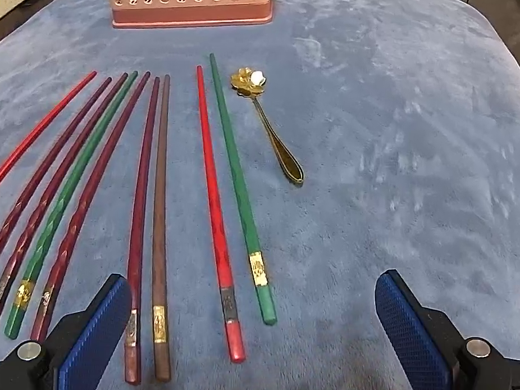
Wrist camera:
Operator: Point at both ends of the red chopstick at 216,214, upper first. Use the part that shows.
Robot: 198,65 and 238,362
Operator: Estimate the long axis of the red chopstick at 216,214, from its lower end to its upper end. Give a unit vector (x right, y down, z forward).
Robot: [-0.18, -0.81, 0.56]
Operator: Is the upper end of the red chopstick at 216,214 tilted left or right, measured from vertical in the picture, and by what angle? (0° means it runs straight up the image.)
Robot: left by 8 degrees
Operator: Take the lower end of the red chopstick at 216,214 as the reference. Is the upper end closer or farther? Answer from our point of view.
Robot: farther
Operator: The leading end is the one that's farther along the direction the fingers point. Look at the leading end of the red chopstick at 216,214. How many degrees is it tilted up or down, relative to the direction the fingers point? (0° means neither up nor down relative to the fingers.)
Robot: up by 39 degrees
